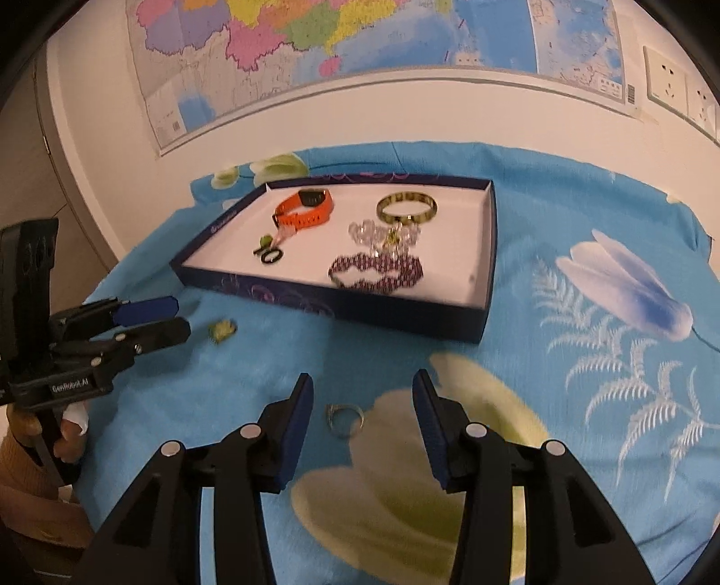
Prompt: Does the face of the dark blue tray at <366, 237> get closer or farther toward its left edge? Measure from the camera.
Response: Farther.

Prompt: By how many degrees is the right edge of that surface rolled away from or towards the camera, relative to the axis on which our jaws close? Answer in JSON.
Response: {"direction": "towards", "degrees": 10}

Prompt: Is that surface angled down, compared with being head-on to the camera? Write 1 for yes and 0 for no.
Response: 0

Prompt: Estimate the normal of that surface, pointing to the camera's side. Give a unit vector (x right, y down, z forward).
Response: [-0.18, -0.70, -0.69]

